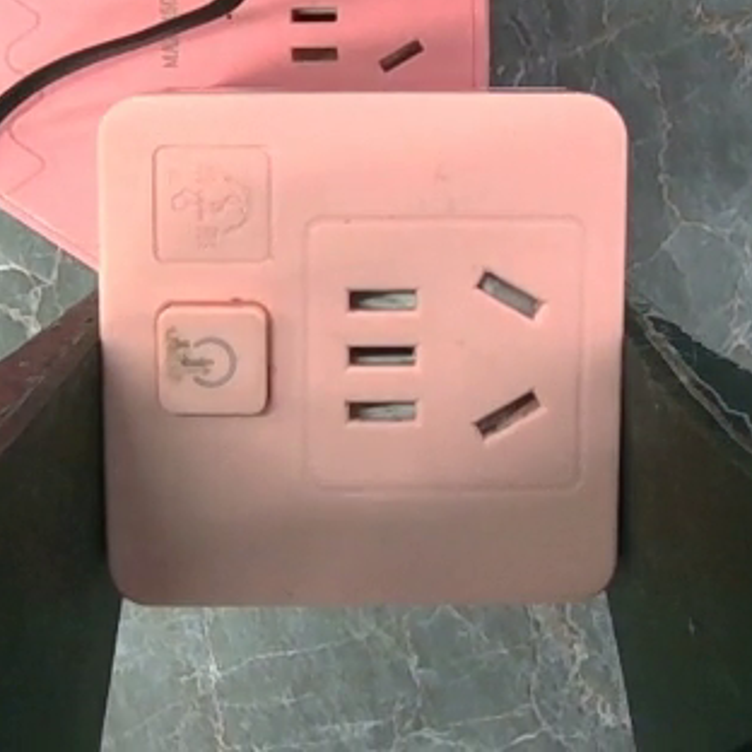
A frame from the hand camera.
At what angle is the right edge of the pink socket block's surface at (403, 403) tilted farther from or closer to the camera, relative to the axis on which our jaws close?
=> 3° farther
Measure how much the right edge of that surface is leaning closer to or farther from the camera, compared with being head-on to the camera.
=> 4° farther
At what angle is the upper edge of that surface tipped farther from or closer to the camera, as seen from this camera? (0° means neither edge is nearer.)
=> 16° closer
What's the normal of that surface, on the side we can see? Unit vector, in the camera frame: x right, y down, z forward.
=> [0.05, 0.25, -0.97]
